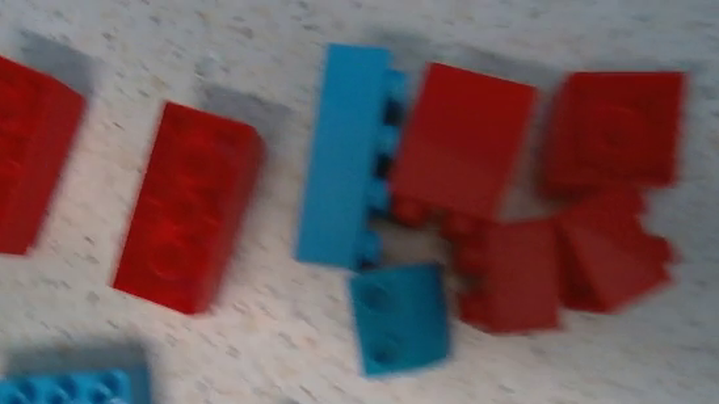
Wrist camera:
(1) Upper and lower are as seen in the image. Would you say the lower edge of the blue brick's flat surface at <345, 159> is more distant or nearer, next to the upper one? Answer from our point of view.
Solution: nearer
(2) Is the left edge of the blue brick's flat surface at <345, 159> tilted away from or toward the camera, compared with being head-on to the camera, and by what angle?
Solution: 4° away from the camera
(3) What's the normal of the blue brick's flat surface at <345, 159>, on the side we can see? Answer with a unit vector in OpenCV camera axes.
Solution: (-0.04, -0.17, -0.98)
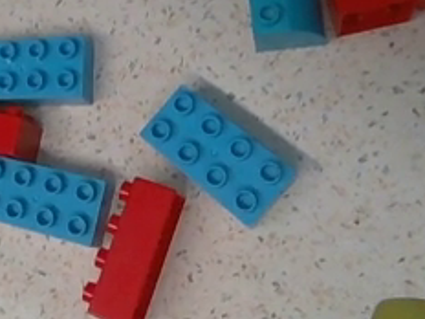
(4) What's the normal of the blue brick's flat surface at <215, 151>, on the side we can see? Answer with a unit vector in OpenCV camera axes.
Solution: (-0.10, -0.15, -0.98)
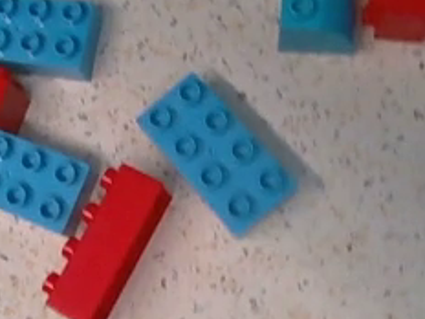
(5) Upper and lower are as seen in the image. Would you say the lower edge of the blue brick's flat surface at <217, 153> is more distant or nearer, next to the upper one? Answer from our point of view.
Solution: nearer
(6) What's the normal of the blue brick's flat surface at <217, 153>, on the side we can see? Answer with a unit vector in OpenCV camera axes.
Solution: (-0.07, -0.21, -0.98)
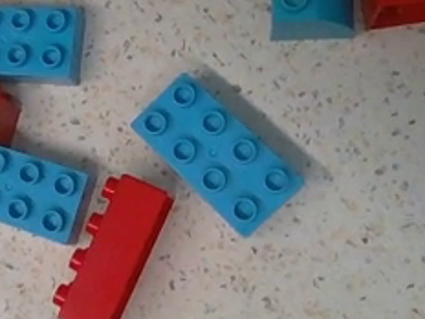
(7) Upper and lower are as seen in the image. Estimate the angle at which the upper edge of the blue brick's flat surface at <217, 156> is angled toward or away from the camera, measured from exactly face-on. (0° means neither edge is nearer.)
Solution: 6° away from the camera
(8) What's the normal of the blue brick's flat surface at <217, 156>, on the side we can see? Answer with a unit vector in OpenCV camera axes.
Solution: (-0.05, -0.11, -0.99)
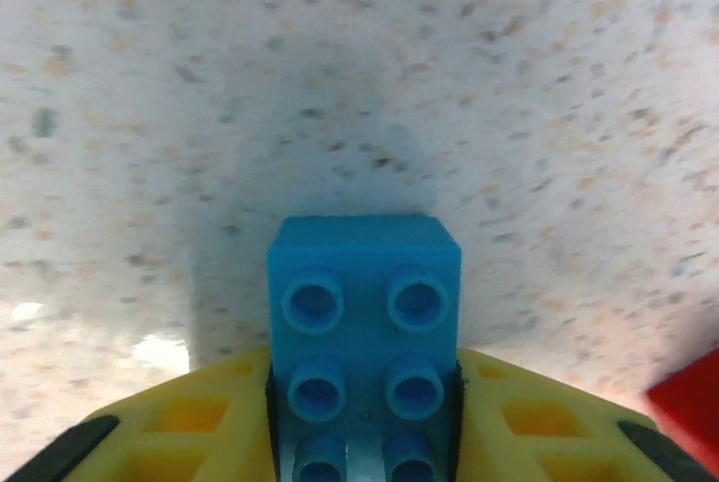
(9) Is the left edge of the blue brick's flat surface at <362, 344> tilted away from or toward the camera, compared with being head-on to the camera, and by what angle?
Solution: 2° toward the camera
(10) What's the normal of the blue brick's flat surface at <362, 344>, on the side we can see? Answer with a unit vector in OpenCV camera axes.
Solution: (0.03, 0.26, -0.97)
